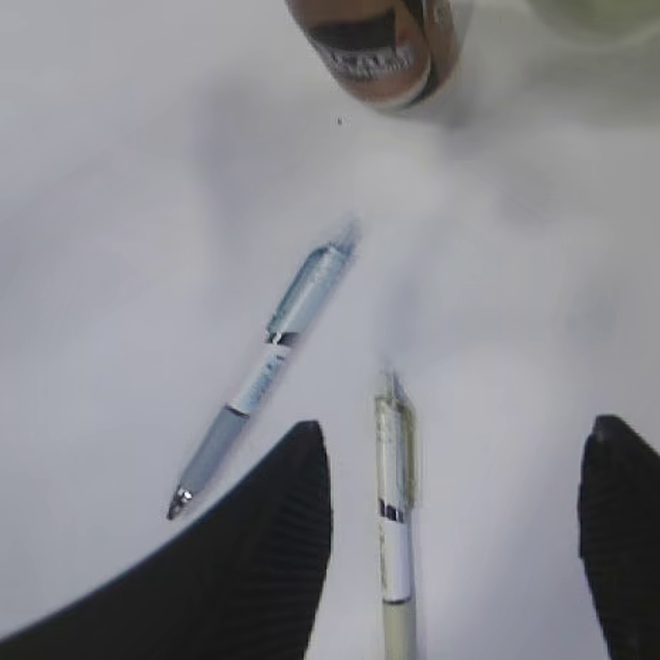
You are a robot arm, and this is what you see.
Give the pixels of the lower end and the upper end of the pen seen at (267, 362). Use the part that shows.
(171, 520) and (352, 222)
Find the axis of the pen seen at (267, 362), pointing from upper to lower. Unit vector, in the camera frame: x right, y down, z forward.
(-0.50, 0.86, 0.05)
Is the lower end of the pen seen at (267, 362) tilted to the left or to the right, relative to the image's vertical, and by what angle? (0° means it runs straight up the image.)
Left by 31°.
